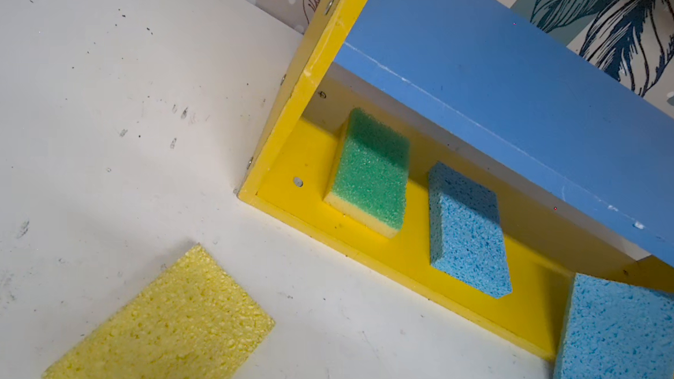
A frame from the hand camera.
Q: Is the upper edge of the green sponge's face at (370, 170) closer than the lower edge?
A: No
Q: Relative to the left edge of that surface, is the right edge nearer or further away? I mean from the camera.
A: Further away
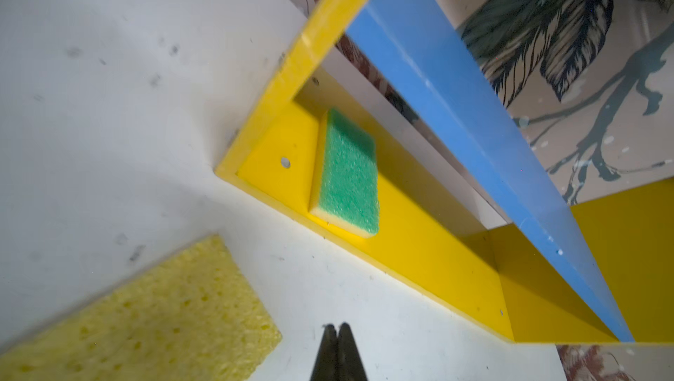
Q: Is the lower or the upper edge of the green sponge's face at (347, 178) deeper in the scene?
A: The upper edge
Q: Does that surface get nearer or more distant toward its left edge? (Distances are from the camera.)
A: Nearer
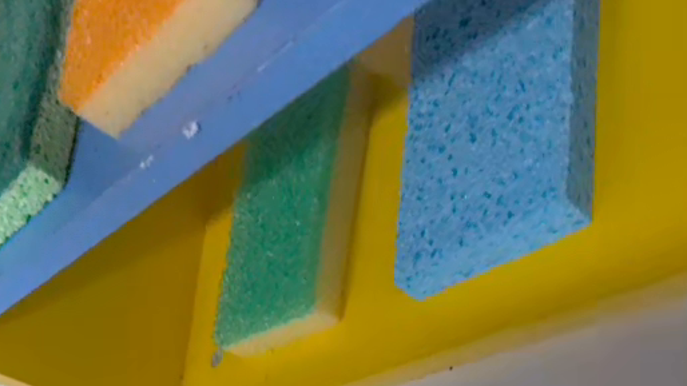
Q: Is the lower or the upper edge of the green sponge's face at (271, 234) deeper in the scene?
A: The upper edge
